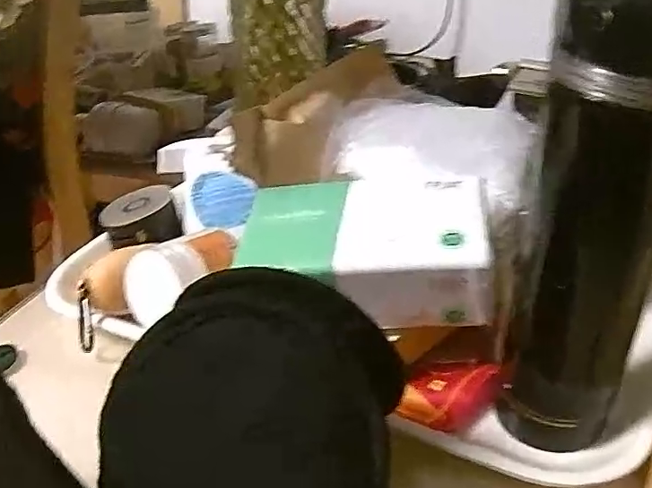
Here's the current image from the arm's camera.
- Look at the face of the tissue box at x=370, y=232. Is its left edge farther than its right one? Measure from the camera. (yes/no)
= yes
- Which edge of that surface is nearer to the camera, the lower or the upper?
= the lower edge
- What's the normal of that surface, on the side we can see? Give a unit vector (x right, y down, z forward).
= x=-0.17, y=-0.80, z=-0.57
